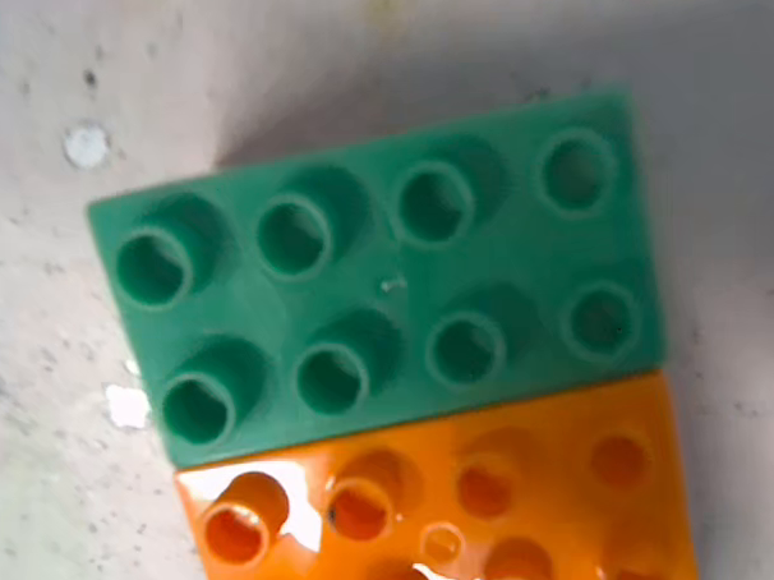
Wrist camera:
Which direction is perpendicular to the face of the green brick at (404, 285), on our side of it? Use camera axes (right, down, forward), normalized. (-0.21, 0.21, -0.95)
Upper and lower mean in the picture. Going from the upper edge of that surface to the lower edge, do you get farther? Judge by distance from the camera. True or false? true
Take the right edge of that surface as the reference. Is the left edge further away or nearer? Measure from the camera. further away
